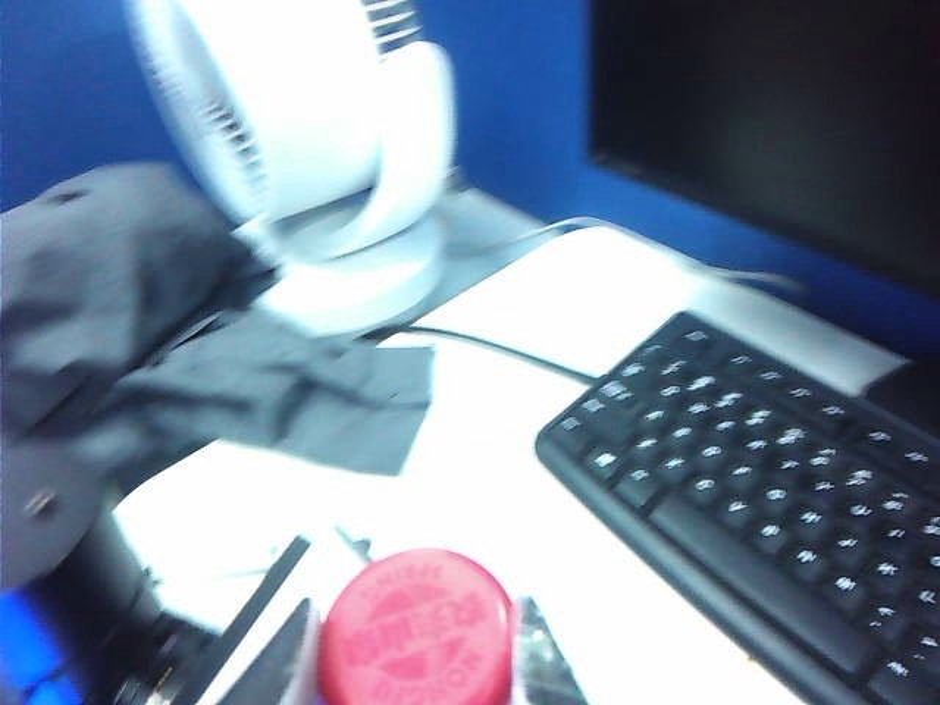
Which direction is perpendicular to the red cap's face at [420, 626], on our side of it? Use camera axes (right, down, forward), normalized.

[-0.09, -0.80, -0.60]

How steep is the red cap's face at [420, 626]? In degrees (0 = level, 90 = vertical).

6°

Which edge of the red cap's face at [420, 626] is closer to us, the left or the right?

Right

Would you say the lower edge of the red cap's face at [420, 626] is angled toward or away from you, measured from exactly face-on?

Toward

